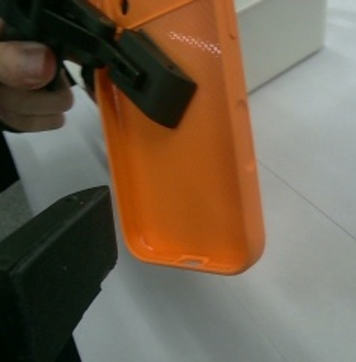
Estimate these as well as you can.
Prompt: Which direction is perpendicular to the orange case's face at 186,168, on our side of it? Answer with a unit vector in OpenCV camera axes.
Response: (-0.63, 0.20, -0.75)

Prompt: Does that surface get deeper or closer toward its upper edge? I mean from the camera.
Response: closer

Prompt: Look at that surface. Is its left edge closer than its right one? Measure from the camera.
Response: nope

